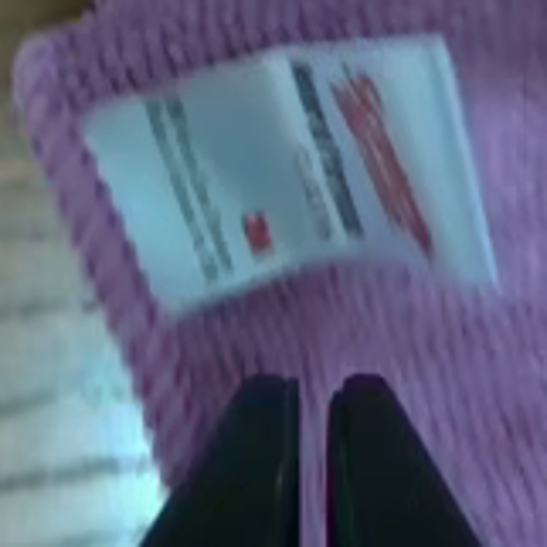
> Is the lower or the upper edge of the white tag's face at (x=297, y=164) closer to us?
the upper edge
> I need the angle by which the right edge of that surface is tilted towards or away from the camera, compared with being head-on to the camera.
5° away from the camera
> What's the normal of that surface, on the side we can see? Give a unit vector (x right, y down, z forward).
x=0.06, y=0.40, z=-0.92
